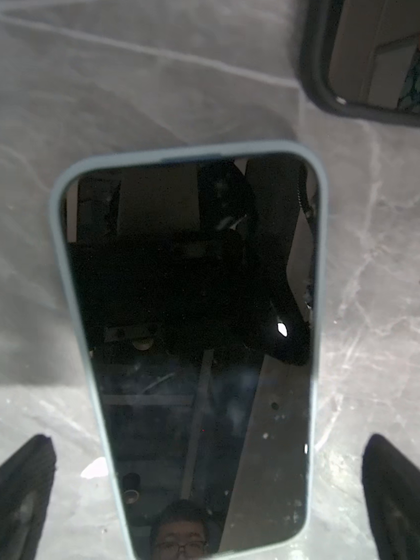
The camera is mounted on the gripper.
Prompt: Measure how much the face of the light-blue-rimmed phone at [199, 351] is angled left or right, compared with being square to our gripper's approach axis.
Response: Right by 8 deg

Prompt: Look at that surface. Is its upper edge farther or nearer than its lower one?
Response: Nearer

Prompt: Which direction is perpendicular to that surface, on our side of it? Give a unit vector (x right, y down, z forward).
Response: x=0.15, y=0.37, z=-0.92

